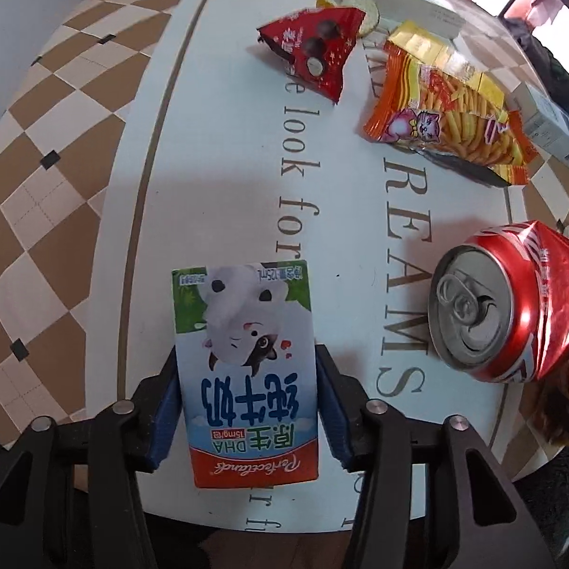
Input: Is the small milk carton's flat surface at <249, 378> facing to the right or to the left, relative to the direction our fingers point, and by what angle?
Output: 1 degree right
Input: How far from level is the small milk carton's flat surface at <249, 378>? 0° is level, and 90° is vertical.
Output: 4 degrees
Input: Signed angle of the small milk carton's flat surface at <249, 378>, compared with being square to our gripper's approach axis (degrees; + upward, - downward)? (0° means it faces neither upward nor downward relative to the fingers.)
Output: 24
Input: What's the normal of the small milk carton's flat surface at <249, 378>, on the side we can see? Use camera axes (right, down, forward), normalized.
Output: (0.15, -0.12, -0.98)
